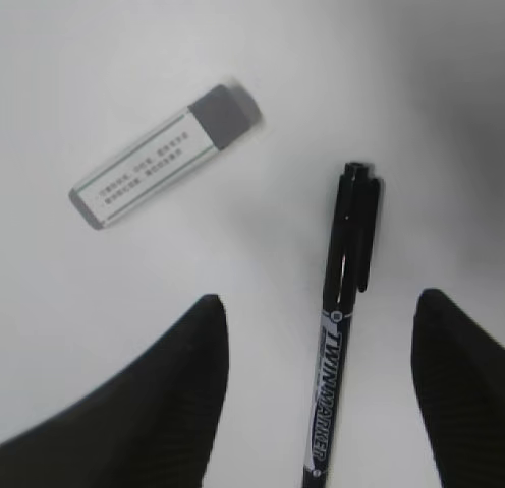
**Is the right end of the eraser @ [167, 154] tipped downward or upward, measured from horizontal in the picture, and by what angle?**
34 deg upward

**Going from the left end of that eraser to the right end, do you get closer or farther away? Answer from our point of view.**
Closer

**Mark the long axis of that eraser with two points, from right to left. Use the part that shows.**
[248, 99] and [79, 212]

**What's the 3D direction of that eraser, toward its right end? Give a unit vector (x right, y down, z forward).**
(0.81, -0.51, -0.29)

